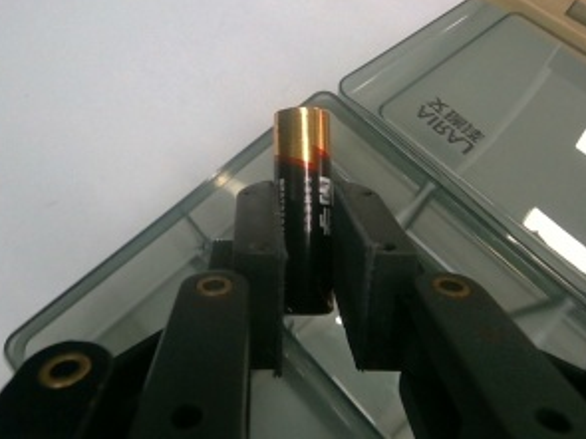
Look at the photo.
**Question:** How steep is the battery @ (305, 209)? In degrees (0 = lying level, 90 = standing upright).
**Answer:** 14°

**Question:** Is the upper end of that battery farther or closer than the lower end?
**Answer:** Farther

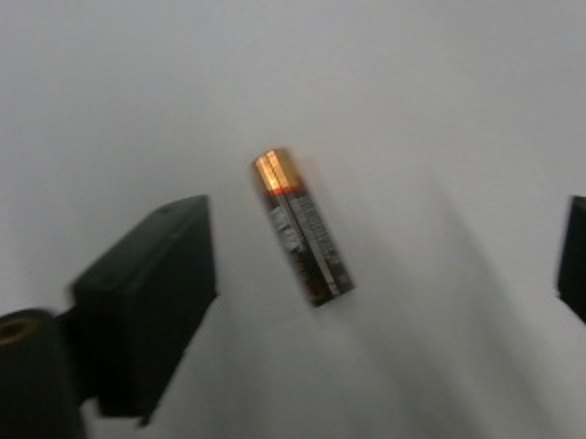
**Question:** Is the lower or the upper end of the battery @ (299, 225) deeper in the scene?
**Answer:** Upper

